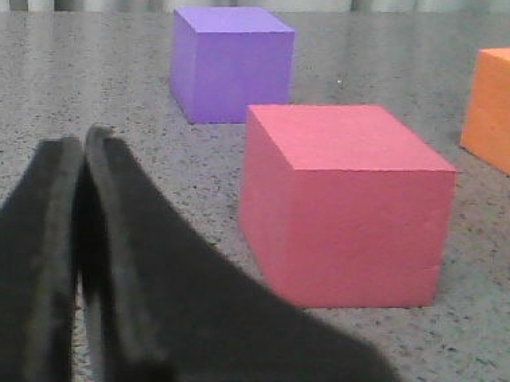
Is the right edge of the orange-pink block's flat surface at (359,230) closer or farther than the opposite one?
Farther.

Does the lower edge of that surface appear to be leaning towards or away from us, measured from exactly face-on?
Away from us.

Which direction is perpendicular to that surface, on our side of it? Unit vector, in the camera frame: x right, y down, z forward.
x=0.23, y=0.50, z=-0.83

